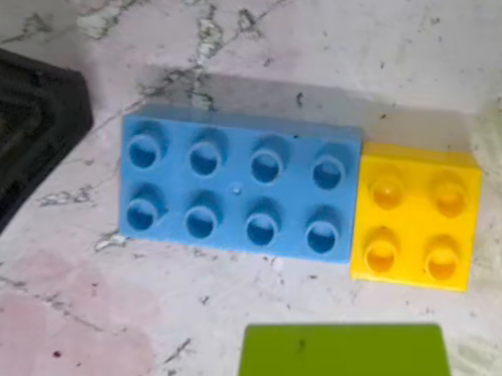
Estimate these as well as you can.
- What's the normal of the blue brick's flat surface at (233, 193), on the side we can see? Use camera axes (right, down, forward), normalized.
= x=-0.21, y=0.28, z=-0.94
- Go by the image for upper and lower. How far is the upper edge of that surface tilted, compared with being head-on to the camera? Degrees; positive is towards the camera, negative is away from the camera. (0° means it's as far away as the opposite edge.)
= 17
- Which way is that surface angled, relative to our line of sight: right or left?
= Left
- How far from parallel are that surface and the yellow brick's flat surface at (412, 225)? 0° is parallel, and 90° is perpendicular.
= 2 degrees
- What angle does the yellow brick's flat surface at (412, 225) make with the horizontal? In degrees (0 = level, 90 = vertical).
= 1 degree
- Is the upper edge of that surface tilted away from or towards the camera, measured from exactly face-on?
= Towards the camera
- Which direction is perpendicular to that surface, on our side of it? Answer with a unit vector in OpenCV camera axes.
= x=-0.17, y=0.26, z=-0.95
